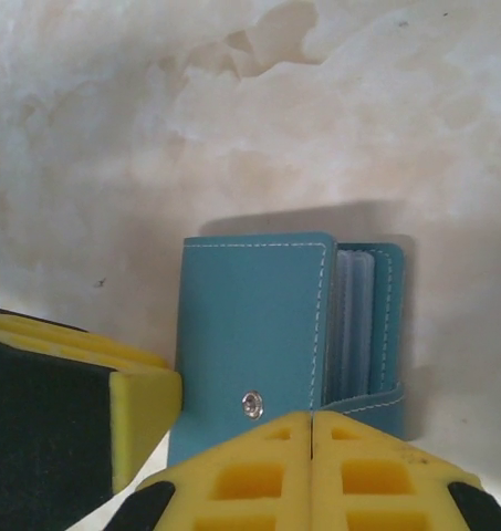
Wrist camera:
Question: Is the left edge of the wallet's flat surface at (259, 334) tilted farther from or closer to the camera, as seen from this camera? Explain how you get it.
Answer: Normal (right, down, forward): (-0.73, -0.07, -0.68)
Result: farther from the camera

